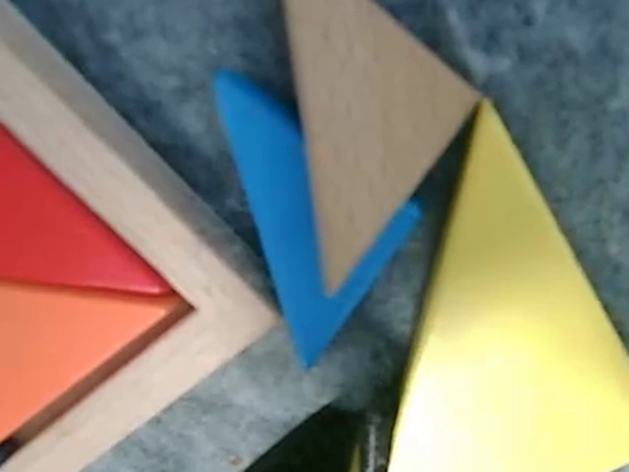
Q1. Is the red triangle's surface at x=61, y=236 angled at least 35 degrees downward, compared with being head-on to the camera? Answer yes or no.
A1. No.

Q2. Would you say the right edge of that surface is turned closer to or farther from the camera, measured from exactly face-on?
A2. Closer.

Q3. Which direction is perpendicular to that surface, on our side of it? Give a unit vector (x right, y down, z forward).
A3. x=-0.20, y=0.31, z=-0.93

